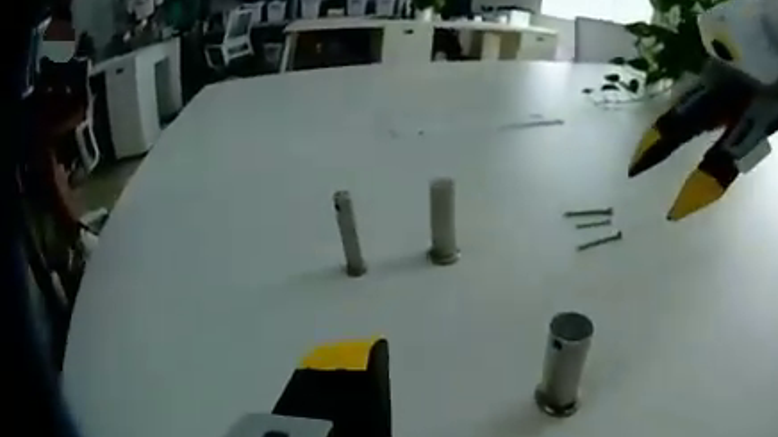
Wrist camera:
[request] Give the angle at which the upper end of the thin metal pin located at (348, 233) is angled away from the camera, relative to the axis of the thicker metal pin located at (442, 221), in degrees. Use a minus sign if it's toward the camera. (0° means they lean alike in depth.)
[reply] 0
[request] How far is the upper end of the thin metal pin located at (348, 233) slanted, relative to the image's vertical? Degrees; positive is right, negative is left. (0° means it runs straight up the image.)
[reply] -11
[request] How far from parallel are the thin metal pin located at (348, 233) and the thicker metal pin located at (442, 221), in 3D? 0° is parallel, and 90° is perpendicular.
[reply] 1°
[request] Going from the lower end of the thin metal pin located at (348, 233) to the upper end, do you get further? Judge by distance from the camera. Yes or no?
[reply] No
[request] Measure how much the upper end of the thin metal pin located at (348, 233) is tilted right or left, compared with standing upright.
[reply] Left by 1°
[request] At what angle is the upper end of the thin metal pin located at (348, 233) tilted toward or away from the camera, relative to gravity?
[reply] Away by 1°
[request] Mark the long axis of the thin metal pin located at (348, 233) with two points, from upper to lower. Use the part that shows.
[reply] (340, 190) and (358, 276)
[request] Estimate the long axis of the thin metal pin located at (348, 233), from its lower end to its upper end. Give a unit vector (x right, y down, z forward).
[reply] [-0.10, -0.85, -0.52]
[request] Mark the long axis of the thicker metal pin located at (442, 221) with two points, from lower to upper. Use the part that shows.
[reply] (444, 264) and (441, 177)
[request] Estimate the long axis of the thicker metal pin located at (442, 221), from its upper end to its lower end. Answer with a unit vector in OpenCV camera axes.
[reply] [0.09, 0.85, 0.52]
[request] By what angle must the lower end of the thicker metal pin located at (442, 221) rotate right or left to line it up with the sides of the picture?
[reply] Turn it left by 2°
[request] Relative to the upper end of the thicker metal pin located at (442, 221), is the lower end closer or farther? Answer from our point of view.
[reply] Farther
